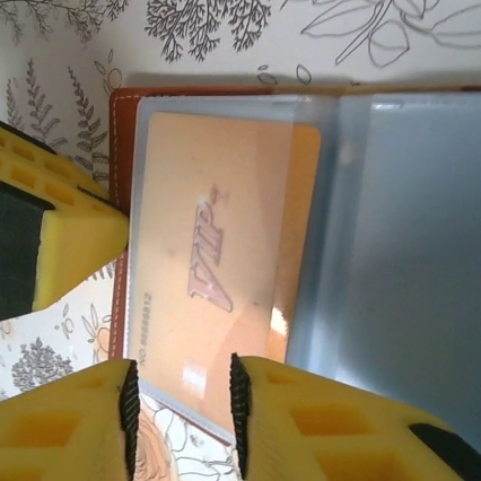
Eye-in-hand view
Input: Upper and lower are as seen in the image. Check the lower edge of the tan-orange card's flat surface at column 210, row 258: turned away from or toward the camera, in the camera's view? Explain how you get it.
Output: Normal (right, down, forward): [-0.52, 0.14, -0.84]
Result: away
